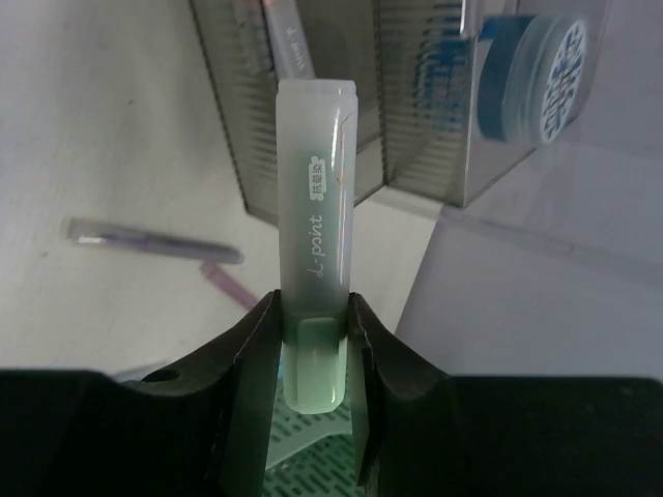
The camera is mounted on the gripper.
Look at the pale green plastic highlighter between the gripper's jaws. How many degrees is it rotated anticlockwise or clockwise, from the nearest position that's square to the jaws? 0 degrees.
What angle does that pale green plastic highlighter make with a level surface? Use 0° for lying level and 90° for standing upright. 7 degrees.
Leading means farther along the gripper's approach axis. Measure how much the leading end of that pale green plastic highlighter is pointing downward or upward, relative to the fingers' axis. Upward by 57 degrees.
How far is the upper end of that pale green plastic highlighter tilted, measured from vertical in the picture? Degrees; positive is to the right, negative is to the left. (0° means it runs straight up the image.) 0
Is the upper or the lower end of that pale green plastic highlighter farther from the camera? The lower end.
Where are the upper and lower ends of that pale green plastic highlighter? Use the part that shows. (315, 80) and (314, 413)
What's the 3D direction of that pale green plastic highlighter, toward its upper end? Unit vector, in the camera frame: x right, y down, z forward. x=0.01, y=-0.96, z=-0.29
